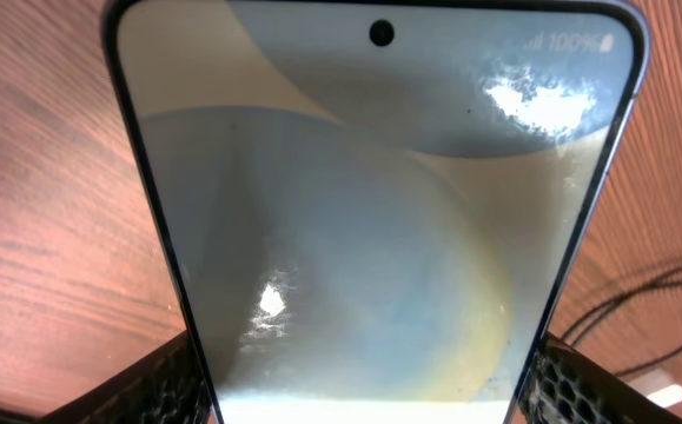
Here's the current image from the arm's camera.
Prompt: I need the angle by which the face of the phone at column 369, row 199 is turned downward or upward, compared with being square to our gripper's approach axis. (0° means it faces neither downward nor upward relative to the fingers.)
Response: 2 degrees downward

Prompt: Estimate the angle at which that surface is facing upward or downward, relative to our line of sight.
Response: 26 degrees downward

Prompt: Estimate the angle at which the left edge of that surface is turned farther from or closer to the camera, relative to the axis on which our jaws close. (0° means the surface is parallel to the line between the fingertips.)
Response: 1 degree closer to the camera

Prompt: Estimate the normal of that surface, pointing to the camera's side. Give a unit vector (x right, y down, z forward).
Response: (-0.06, 0.47, -0.88)

